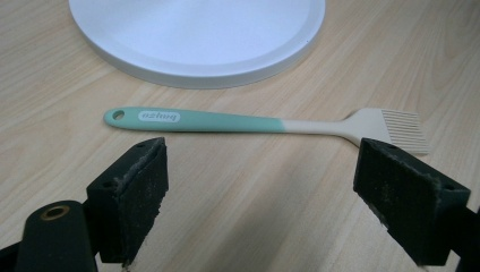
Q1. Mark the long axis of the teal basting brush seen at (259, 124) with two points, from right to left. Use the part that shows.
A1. (431, 131) and (103, 118)

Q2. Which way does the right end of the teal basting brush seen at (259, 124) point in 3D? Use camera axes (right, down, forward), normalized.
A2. x=1.00, y=0.04, z=0.07

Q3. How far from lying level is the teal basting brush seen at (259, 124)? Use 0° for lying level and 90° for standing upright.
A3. 0 degrees

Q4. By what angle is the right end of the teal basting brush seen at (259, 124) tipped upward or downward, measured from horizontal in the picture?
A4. Downward by 2 degrees

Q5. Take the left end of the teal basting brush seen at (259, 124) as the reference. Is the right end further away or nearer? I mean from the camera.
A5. Further away

